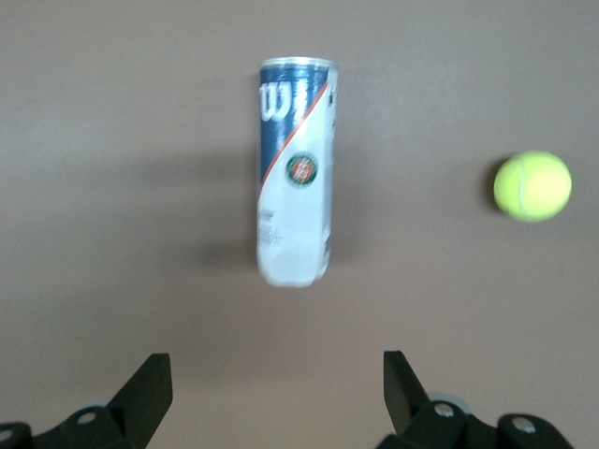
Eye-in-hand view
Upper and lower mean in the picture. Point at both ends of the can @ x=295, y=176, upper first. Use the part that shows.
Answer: x=295, y=57 and x=294, y=286
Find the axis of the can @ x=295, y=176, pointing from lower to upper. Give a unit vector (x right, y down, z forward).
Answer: (0.01, -0.97, -0.25)
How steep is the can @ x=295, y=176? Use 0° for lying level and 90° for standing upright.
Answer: 0 degrees
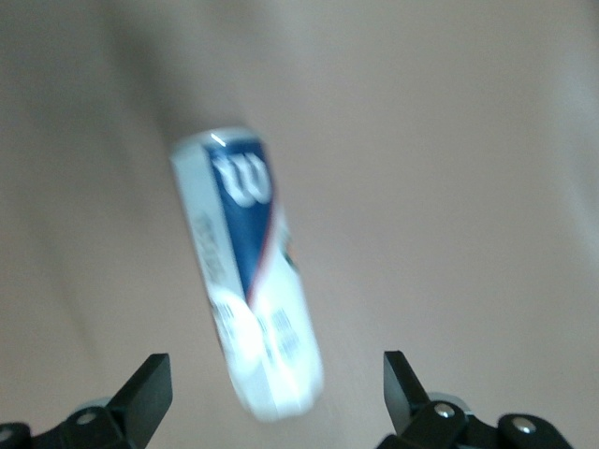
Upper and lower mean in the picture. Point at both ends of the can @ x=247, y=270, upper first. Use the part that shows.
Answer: x=210, y=130 and x=287, y=418
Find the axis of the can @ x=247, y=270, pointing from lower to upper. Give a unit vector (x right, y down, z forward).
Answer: (-0.24, -0.97, -0.07)
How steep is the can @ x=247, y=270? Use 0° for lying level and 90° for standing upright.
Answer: 1 degree
